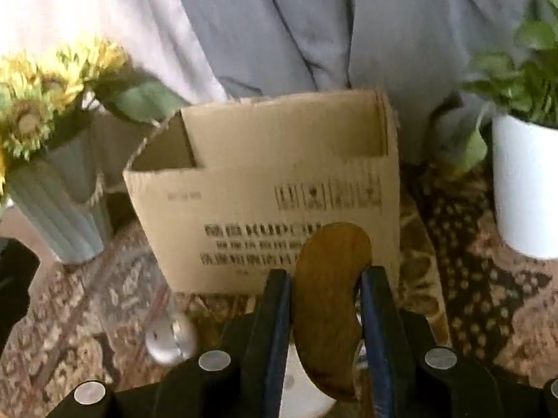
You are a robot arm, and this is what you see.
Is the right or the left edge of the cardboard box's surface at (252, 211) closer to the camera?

Right

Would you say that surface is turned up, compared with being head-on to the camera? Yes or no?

No

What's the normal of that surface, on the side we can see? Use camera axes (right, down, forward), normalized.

x=-0.16, y=0.61, z=-0.78

